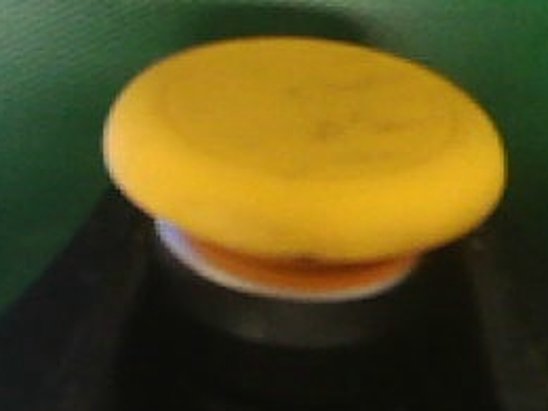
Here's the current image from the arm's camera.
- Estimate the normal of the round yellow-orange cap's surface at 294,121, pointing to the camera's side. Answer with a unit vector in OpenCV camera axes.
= (0.07, -0.84, -0.53)
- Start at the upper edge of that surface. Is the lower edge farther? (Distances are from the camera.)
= no
